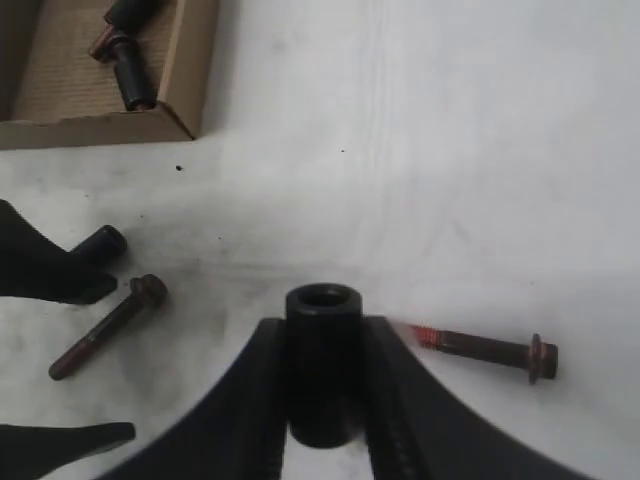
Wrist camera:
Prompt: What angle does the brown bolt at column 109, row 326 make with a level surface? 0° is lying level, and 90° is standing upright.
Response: 3°

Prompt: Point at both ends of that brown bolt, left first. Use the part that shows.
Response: column 52, row 378 and column 160, row 280

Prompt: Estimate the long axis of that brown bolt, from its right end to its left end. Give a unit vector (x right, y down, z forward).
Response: (-0.74, 0.68, 0.03)

